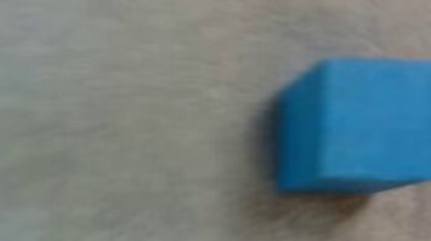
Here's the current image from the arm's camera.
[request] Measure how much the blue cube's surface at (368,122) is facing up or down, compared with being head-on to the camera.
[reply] 12° up
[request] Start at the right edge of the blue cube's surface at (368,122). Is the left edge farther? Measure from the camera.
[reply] No
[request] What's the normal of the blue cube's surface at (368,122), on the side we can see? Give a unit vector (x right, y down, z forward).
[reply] [0.27, -0.20, -0.94]
